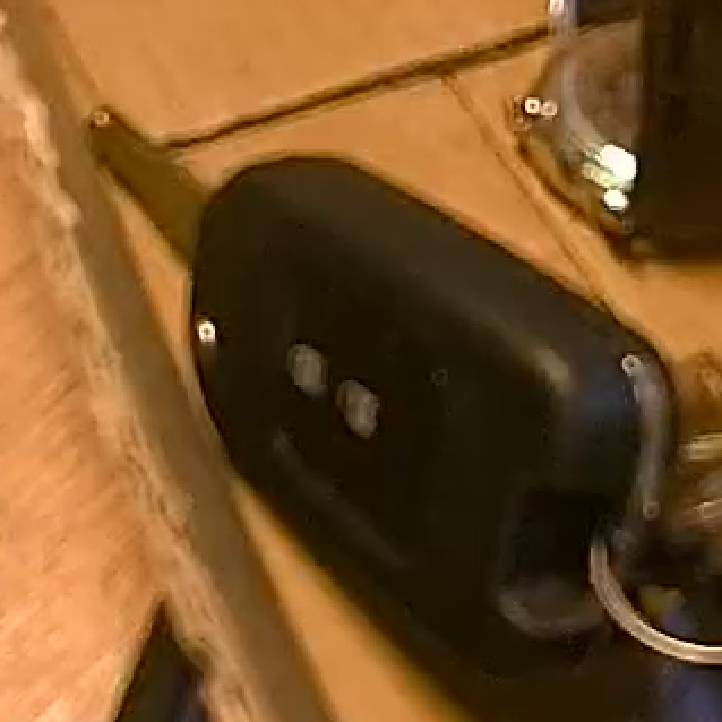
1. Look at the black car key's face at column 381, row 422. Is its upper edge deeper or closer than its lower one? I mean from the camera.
Closer.
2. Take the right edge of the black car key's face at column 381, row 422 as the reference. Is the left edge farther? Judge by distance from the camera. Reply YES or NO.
YES
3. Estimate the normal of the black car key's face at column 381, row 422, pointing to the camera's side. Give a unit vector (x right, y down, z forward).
[-0.81, 0.11, -0.58]
